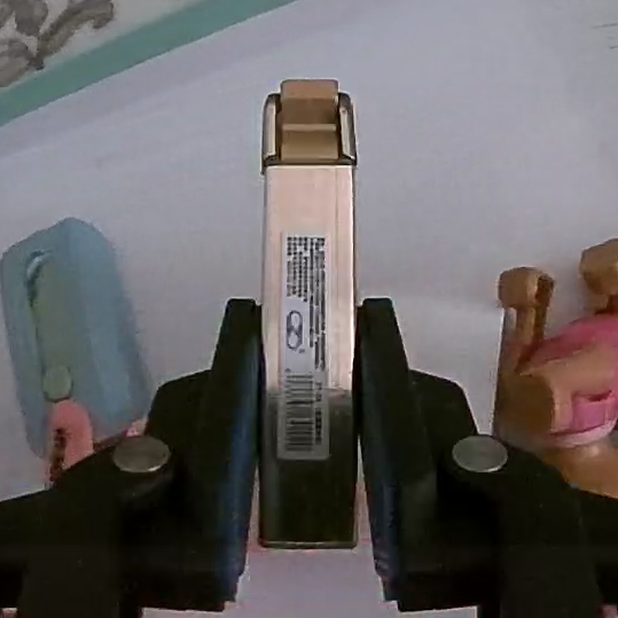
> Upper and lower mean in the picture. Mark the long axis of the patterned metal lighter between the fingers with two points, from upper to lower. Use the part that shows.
(306,78) and (305,549)
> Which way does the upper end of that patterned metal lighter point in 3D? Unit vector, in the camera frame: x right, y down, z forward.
[0.00, -0.98, 0.18]
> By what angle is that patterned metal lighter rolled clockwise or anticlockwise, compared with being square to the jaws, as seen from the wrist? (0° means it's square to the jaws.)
0 degrees
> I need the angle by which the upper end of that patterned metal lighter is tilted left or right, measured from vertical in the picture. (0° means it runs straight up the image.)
0 degrees
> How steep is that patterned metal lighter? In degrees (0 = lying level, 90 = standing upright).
3 degrees
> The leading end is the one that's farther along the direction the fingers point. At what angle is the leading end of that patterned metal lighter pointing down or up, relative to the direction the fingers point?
up by 51 degrees
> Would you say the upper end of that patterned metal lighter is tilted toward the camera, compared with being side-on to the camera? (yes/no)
no
